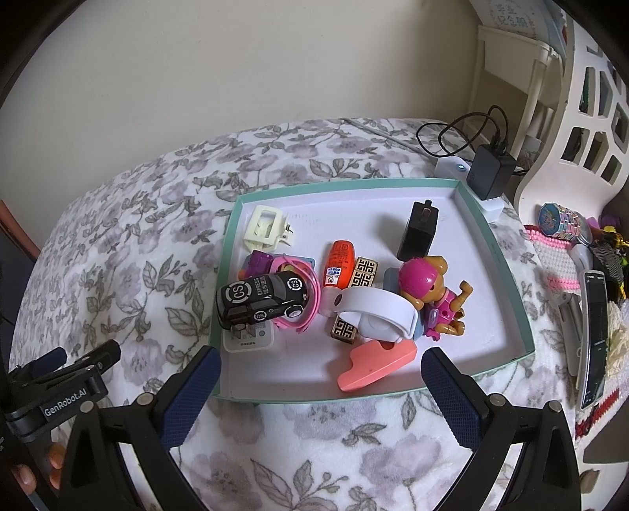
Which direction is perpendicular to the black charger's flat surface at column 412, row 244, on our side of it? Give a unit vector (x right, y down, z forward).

x=-0.45, y=0.71, z=-0.54

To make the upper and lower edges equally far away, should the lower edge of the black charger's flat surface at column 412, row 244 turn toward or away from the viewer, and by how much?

Turn it toward the viewer by 44°.

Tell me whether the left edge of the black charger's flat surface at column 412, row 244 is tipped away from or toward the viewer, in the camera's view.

Away.

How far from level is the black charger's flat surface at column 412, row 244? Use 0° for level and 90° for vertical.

85°.

